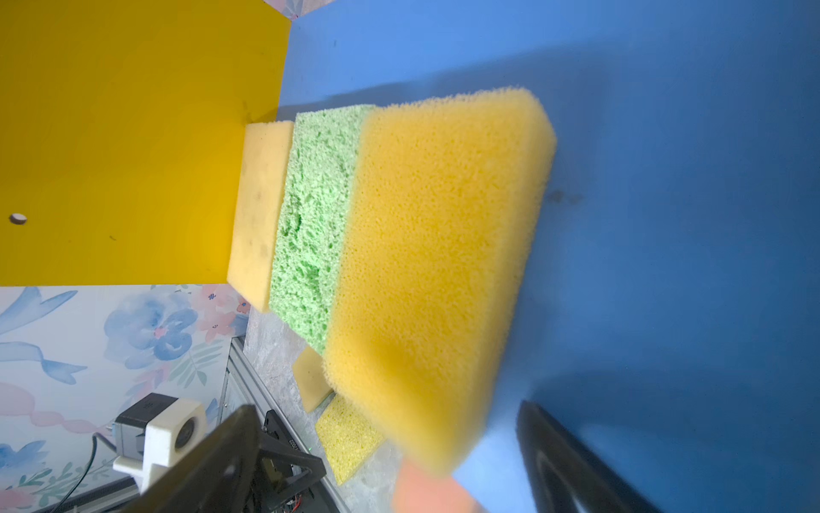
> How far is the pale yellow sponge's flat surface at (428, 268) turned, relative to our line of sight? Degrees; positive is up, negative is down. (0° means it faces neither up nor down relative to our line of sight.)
0
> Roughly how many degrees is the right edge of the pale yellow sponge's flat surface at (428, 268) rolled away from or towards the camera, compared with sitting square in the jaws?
43° towards
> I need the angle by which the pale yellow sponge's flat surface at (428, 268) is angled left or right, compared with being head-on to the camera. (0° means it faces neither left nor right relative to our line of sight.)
34° left
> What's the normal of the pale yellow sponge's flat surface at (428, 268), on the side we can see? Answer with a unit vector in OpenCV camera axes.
x=-0.61, y=-0.04, z=-0.79
